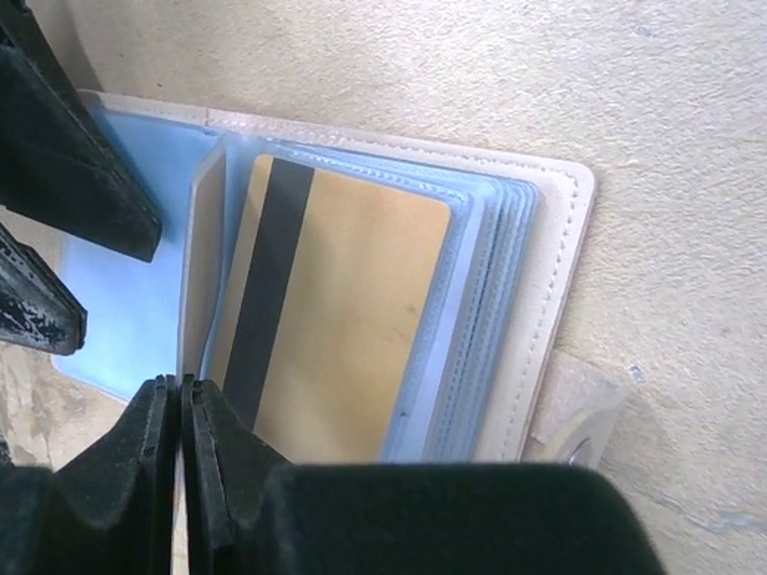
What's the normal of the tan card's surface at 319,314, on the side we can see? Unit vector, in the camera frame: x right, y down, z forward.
x=-0.34, y=0.10, z=-0.93
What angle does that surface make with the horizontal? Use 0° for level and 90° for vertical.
1 degree.
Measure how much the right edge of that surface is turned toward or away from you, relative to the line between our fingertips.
38 degrees toward.
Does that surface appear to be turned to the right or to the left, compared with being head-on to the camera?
Left.
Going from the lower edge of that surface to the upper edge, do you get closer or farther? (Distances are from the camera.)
Closer.
